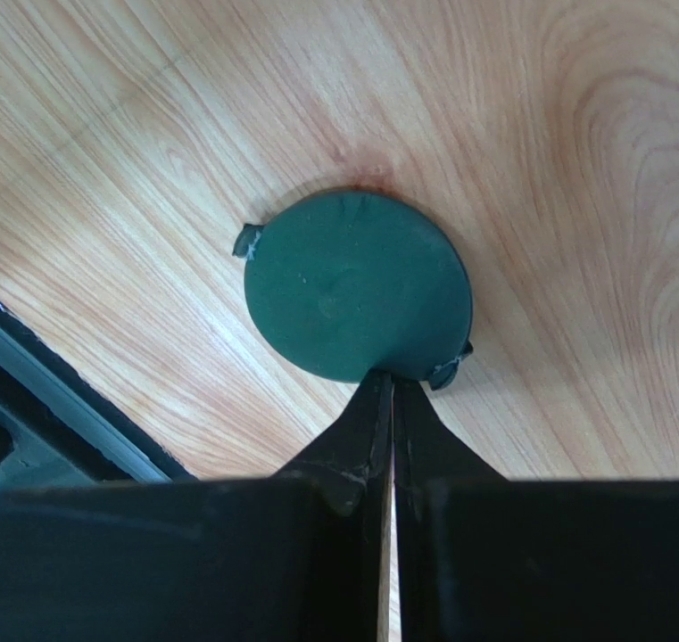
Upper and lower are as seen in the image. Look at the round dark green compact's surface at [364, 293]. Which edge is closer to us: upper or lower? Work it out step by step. Normal (right, down, forward): [-0.27, 0.50, -0.82]
Result: the upper edge
